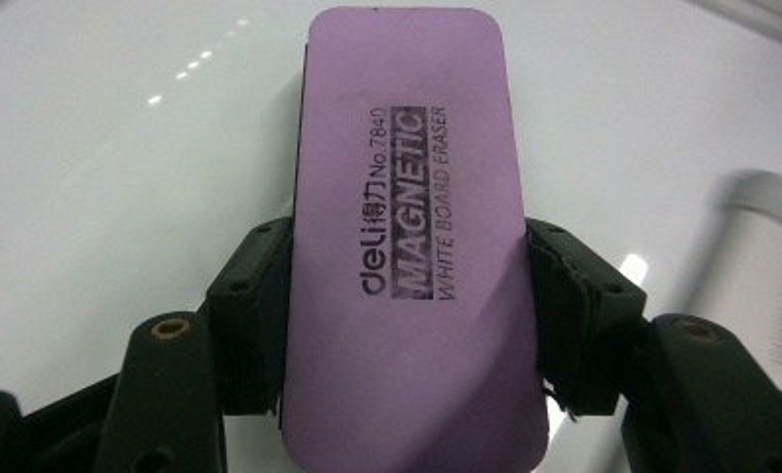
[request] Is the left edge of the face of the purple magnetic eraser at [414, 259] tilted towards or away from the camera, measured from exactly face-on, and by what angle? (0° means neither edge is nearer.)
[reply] Towards by 6°
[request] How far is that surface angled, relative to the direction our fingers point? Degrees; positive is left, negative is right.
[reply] 1
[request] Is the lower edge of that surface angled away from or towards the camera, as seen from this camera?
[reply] Towards
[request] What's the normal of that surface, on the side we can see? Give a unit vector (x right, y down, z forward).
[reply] x=0.05, y=-0.31, z=-0.95
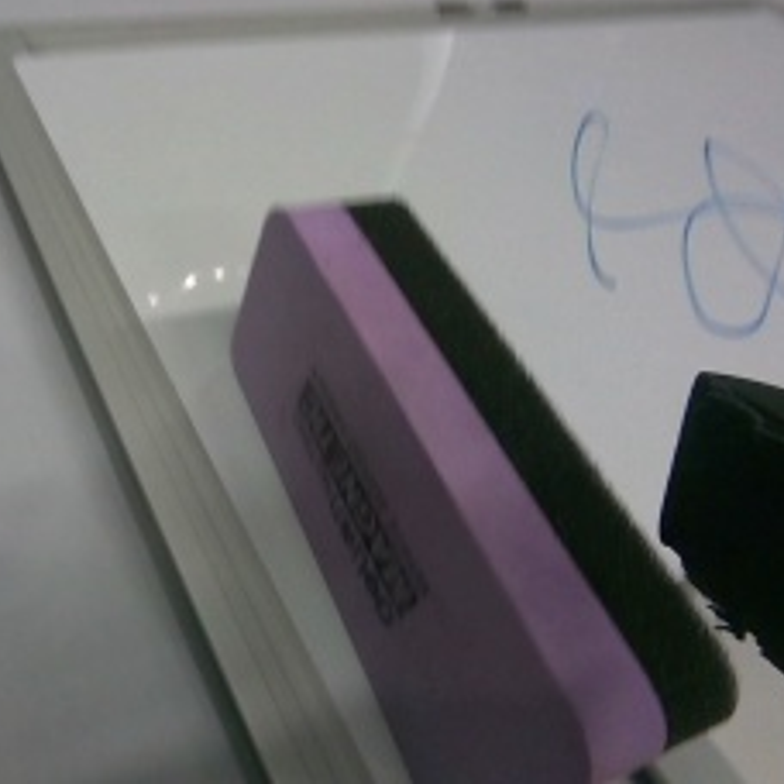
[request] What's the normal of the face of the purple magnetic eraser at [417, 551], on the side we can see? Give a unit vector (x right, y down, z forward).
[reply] x=-0.80, y=0.10, z=-0.59
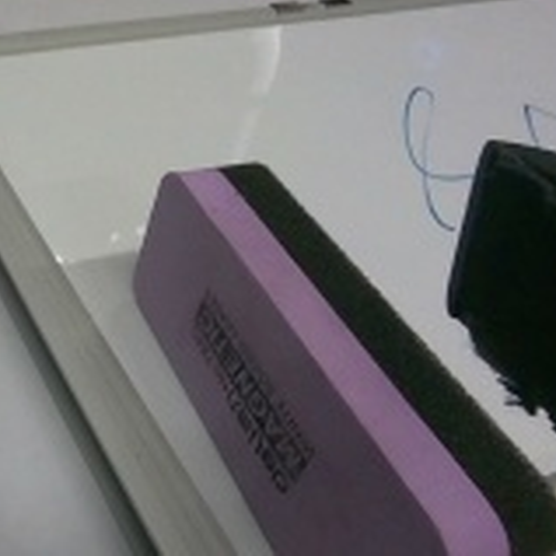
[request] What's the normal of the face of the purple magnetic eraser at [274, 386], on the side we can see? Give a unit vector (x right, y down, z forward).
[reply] x=-0.78, y=0.09, z=-0.62
